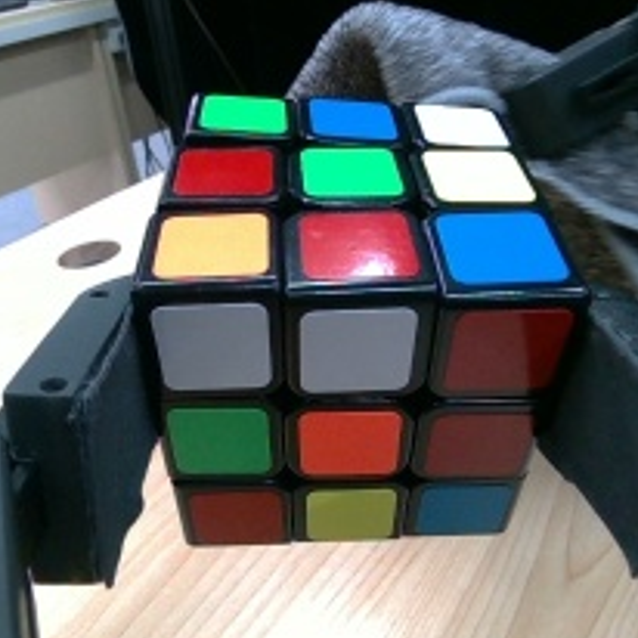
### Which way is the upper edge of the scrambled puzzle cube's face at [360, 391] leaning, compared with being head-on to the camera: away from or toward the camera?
toward the camera

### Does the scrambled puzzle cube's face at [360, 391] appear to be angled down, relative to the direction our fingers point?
yes

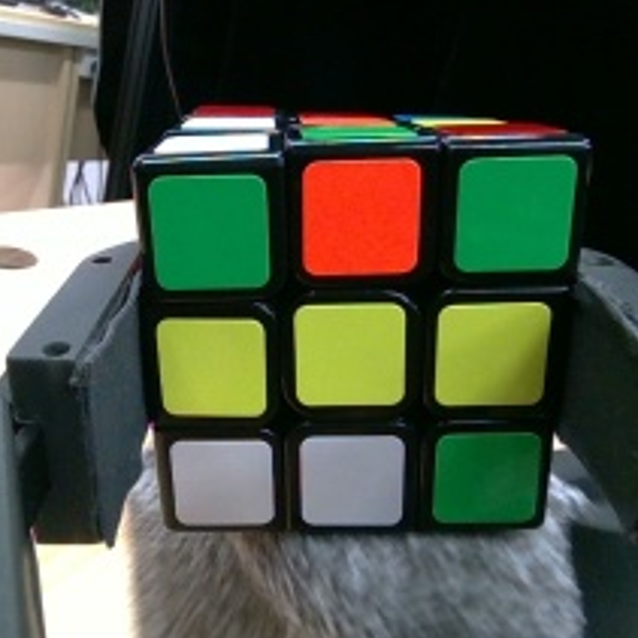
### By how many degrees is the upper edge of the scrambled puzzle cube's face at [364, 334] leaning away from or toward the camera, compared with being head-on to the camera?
toward the camera by 22 degrees

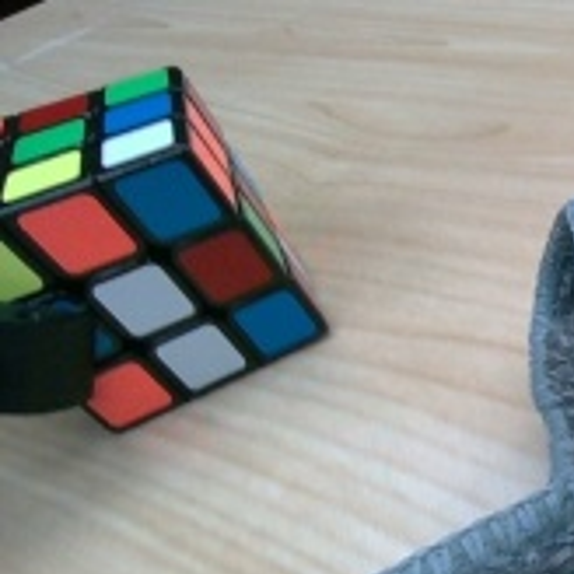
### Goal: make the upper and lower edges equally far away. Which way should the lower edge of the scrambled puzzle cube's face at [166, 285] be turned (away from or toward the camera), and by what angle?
turn it toward the camera by 30 degrees

